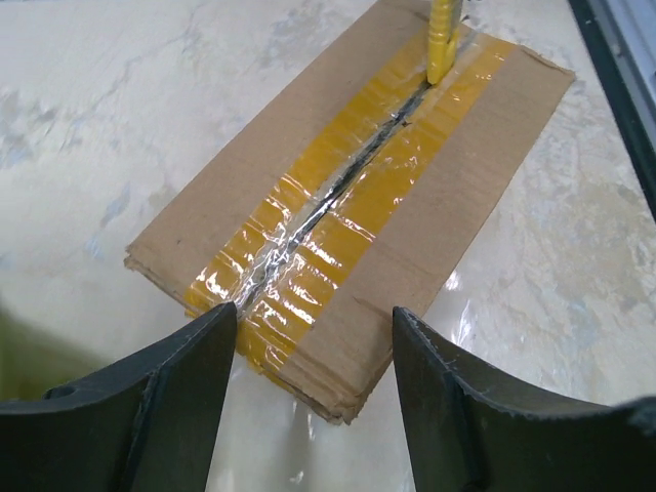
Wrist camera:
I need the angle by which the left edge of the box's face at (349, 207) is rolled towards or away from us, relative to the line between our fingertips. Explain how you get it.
Normal (right, down, forward): (-0.01, -0.40, -0.92)
Line between the fingertips: (1.00, 0.00, 0.00)
Result: 0°
